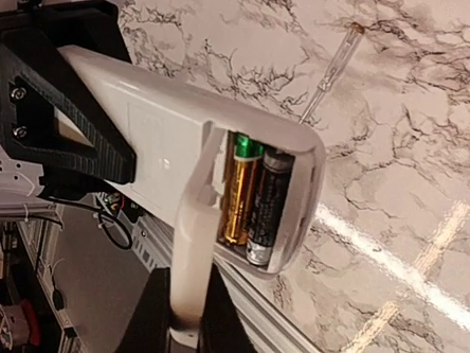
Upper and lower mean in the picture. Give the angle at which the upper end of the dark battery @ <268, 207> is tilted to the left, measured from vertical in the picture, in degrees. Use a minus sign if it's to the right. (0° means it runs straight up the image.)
-12
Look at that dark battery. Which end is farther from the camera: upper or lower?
Lower
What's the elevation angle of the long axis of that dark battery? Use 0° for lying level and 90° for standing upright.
16 deg
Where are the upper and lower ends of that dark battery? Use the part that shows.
<280, 149> and <255, 265>
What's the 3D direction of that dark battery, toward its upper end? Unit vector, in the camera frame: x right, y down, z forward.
x=0.11, y=-0.84, z=-0.54
